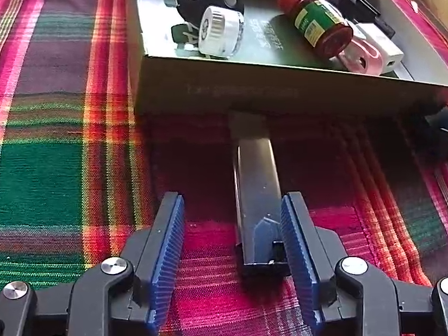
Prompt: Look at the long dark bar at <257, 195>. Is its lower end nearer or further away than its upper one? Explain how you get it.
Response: Ends: lower <264, 277>; upper <249, 112>
Axis, upper to lower (right, down, forward): [0.03, 0.85, -0.53]
Result: nearer

